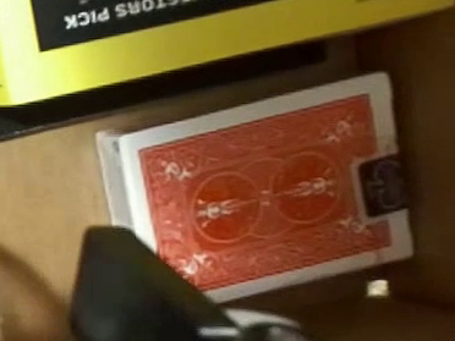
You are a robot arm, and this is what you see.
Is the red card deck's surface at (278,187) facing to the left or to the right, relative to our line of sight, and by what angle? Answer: 34° right
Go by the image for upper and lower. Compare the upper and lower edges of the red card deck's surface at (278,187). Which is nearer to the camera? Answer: Upper
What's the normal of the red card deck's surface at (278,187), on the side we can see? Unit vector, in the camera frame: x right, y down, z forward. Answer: (0.52, 0.12, -0.85)
